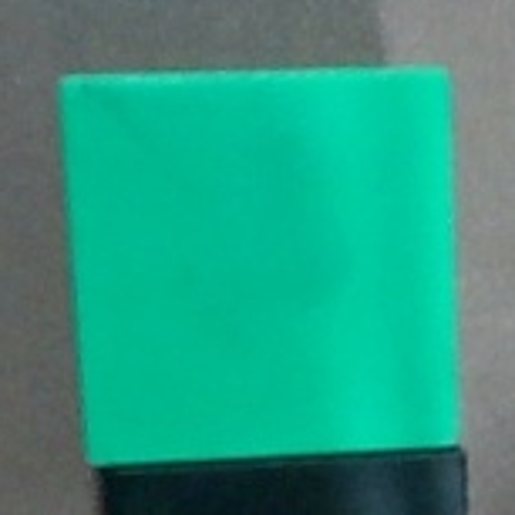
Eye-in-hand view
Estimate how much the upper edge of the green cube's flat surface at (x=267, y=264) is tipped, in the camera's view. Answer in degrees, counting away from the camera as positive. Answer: 0
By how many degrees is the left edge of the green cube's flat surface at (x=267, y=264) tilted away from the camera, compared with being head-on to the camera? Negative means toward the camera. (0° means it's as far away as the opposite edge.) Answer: -2
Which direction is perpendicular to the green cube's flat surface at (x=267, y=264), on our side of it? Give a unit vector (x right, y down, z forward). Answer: [0.02, 0.00, -1.00]
